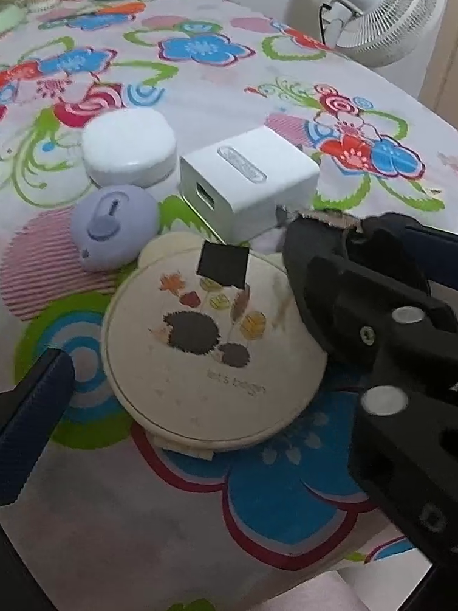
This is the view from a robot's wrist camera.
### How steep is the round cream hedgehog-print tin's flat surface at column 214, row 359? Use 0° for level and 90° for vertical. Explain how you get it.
Normal (right, down, forward): (0.04, -0.49, -0.87)
Up: (0.05, -0.51, -0.86)
Result: 1 degree

